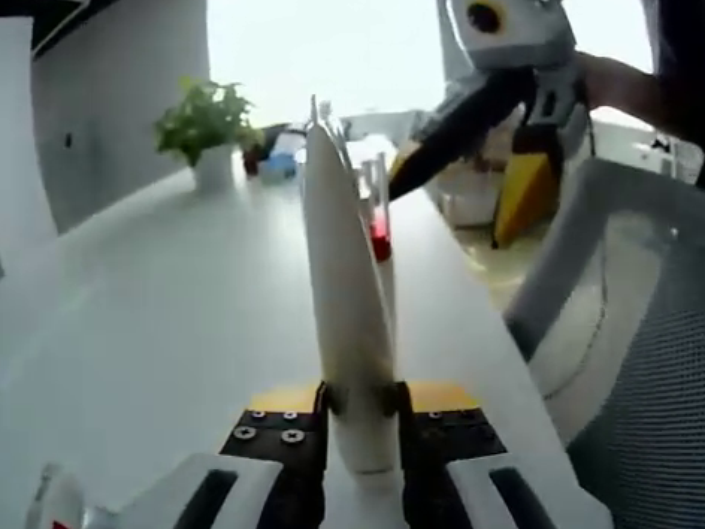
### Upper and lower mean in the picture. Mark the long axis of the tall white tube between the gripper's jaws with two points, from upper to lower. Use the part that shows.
327,120 and 368,475

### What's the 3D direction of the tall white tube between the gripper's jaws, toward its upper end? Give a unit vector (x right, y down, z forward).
x=-0.10, y=-0.96, z=-0.26

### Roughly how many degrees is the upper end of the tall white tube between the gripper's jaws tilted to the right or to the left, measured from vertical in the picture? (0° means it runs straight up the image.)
to the left by 7 degrees

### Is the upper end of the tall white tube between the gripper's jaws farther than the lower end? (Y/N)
N

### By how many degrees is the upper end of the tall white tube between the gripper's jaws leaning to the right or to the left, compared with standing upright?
to the right by 1 degree

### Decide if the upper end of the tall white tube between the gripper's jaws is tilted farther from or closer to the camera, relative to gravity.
farther from the camera

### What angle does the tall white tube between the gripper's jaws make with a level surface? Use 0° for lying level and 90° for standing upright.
76 degrees

